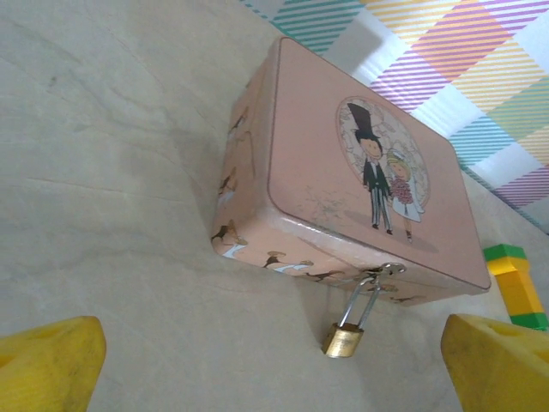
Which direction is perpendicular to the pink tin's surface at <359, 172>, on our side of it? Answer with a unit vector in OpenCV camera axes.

x=0.54, y=-0.39, z=-0.74

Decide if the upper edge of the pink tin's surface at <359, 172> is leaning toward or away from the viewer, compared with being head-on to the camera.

away

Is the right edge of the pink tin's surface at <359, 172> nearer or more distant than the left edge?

more distant

